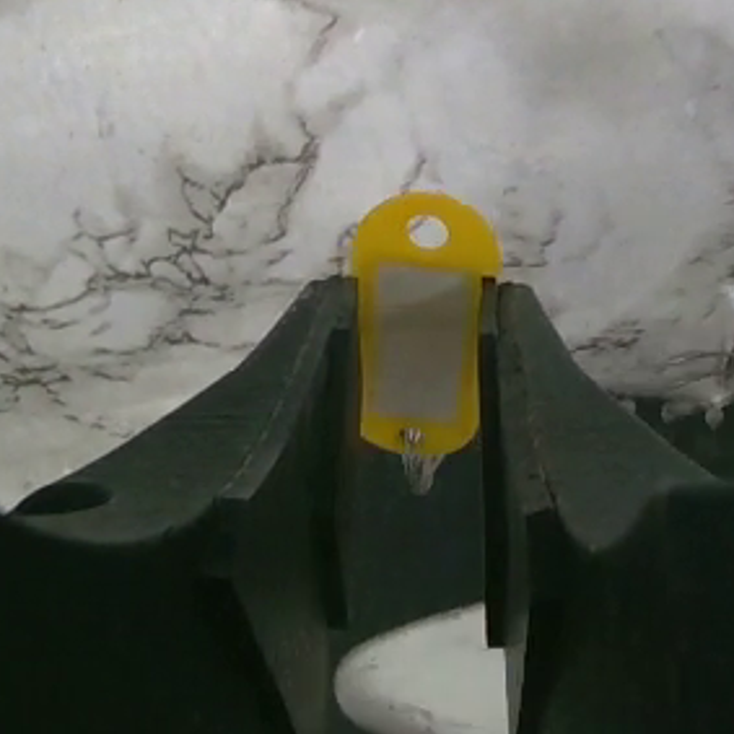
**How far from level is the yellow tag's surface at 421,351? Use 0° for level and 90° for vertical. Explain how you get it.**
Normal (right, down, forward): [-0.09, 0.59, -0.80]
Up: [-0.07, 0.29, -0.95]
Result: 20 deg

